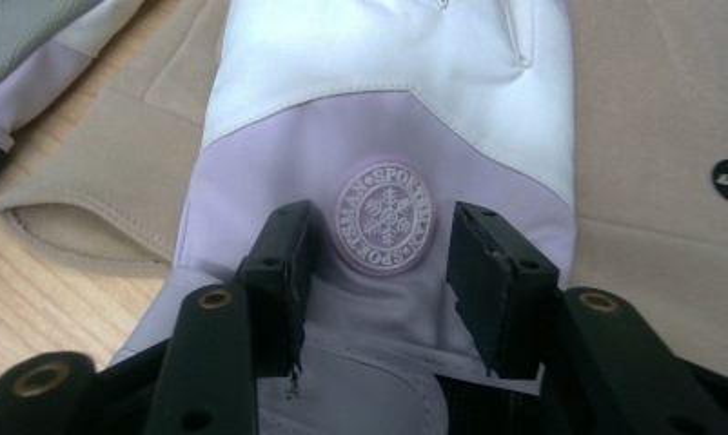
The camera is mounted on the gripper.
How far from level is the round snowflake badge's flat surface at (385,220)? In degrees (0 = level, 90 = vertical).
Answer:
21°
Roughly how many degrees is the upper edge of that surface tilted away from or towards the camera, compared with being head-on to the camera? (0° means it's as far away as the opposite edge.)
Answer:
towards the camera by 1°
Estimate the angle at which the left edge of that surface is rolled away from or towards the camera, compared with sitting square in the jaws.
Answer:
towards the camera by 1°
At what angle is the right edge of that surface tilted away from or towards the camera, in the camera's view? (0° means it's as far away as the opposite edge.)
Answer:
away from the camera by 7°
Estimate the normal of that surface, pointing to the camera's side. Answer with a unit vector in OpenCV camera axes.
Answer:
x=0.07, y=0.02, z=-1.00
